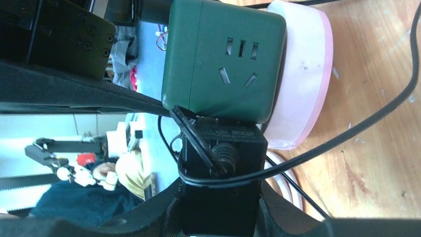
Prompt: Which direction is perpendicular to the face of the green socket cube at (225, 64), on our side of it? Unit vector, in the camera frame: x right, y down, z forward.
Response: [0.03, 0.09, -1.00]

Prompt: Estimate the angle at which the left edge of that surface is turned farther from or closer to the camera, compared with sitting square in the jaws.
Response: Closer to the camera by 7 deg.

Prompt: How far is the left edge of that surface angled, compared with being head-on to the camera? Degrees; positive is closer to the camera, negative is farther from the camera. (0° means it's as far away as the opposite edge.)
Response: 5

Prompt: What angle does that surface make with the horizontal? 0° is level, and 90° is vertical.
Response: 67 deg.

